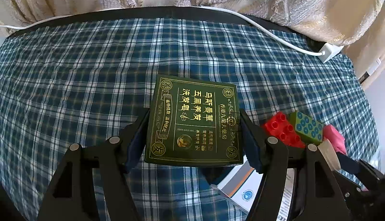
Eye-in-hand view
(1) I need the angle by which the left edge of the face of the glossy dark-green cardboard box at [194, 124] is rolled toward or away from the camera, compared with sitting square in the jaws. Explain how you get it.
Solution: Normal (right, down, forward): (0.17, -0.34, -0.92)
Line between the fingertips: (1.00, 0.00, 0.01)
Result: 9 degrees toward
